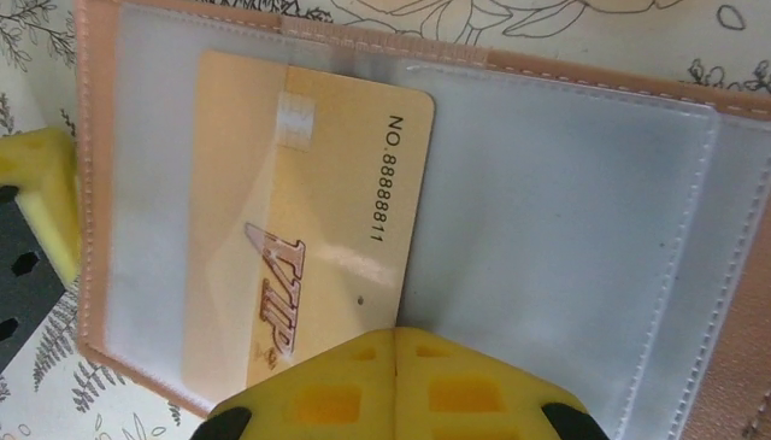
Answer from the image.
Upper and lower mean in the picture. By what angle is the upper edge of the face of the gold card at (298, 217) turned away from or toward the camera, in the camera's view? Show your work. Normal (right, down, forward): [-0.40, 0.24, -0.88]
Result: 16° toward
